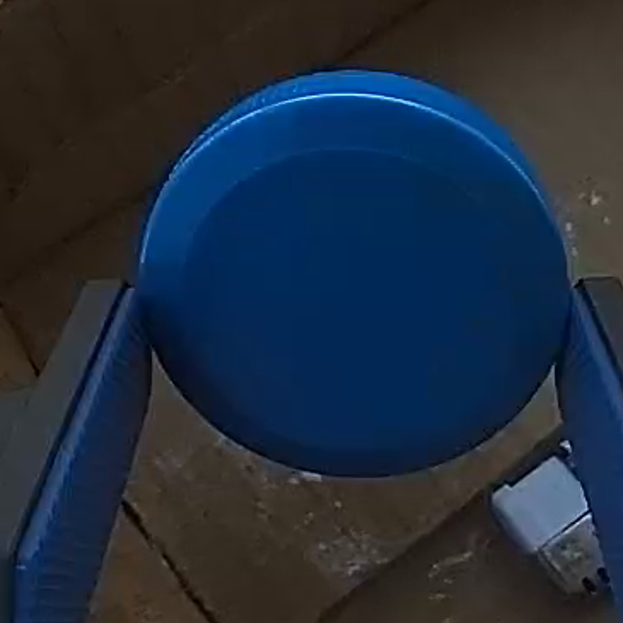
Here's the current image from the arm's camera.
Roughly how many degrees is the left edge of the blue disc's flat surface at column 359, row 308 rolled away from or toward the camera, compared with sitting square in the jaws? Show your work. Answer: Normal (right, down, forward): (-0.10, 0.46, -0.88)
Line between the fingertips: (1.00, 0.01, -0.03)
Result: Away by 4 degrees
